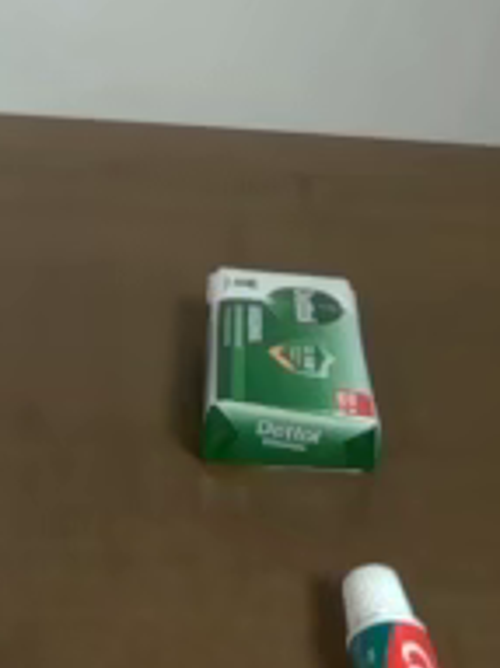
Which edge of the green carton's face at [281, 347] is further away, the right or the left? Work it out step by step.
Normal (right, down, forward): (0.11, -0.81, -0.58)
Result: The right edge
